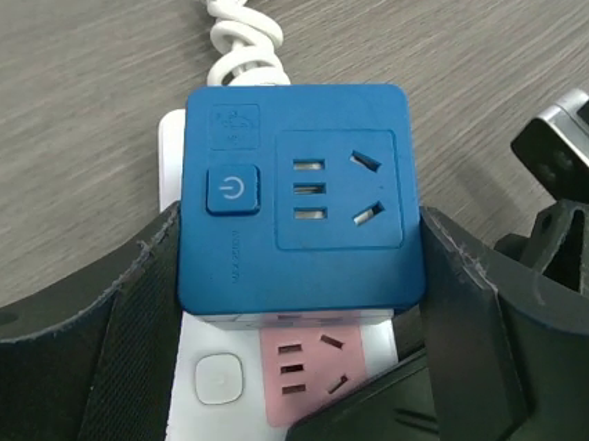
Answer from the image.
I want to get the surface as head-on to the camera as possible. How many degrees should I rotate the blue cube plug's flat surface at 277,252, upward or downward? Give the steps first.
Normal (right, down, forward): (0.00, -0.19, -0.98)
Result: Turn it 8 degrees down.
